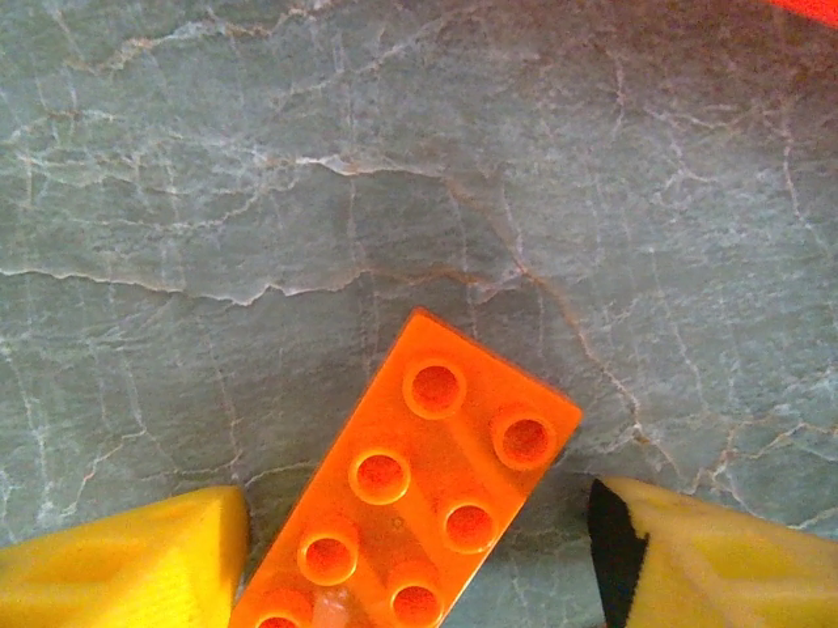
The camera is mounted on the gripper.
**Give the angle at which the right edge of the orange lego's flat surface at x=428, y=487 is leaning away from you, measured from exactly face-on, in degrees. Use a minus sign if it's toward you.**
2

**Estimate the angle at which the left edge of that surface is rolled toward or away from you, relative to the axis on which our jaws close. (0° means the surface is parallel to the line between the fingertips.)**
toward by 2°

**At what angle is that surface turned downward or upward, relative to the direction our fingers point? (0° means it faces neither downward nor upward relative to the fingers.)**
up by 20°

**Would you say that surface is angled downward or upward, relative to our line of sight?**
down

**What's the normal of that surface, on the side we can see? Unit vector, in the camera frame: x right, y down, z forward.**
x=0.02, y=0.10, z=-0.99

